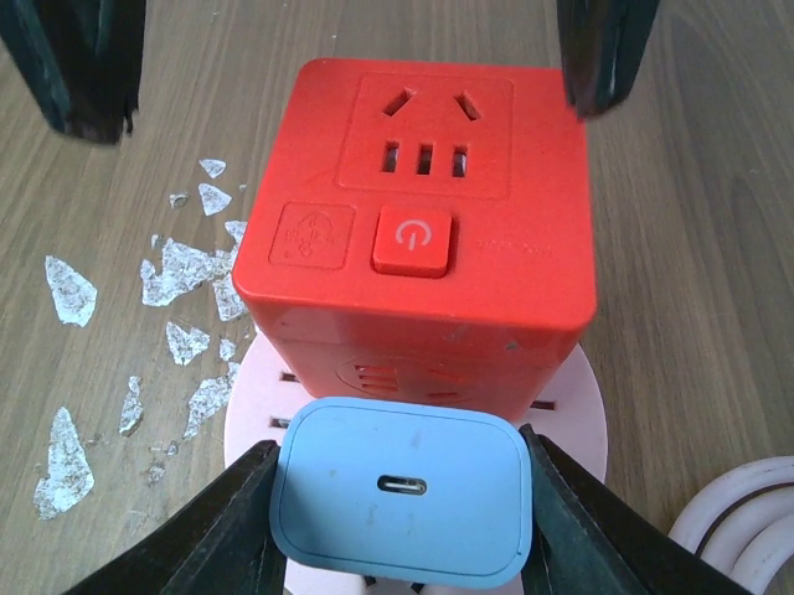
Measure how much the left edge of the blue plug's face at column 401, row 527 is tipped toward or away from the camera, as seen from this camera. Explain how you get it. Normal (right, down, forward): x=-0.03, y=-0.48, z=-0.88
Result: 1 degree away from the camera
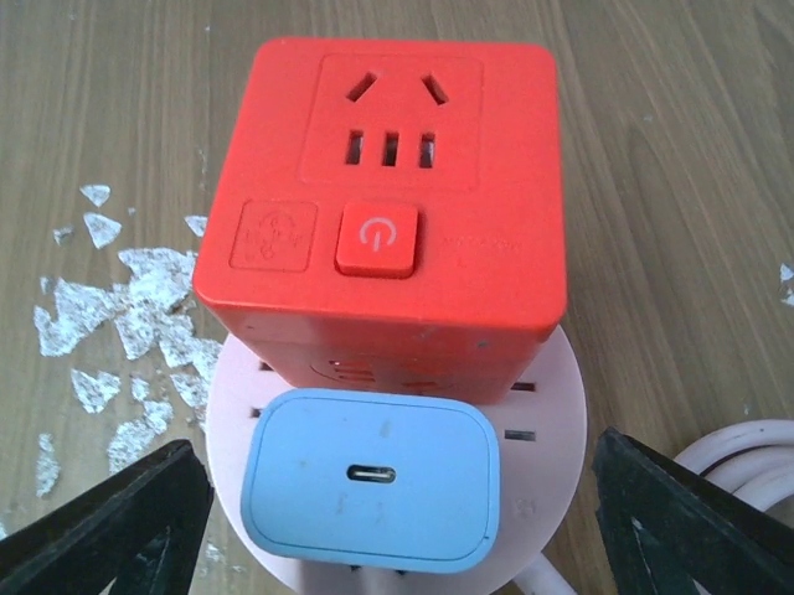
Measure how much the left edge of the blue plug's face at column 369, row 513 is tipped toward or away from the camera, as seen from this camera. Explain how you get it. Normal (right, down, forward): x=-0.04, y=-0.38, z=-0.93
Result: 6 degrees away from the camera
